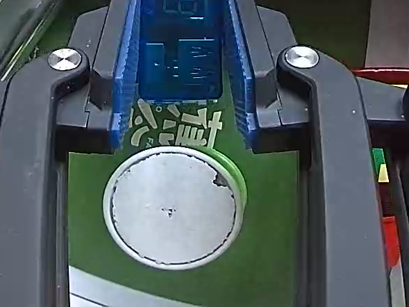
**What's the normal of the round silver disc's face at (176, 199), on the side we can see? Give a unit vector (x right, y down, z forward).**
(-0.13, 0.06, -0.99)

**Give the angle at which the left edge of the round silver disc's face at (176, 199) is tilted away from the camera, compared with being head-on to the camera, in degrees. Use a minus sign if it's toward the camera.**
11

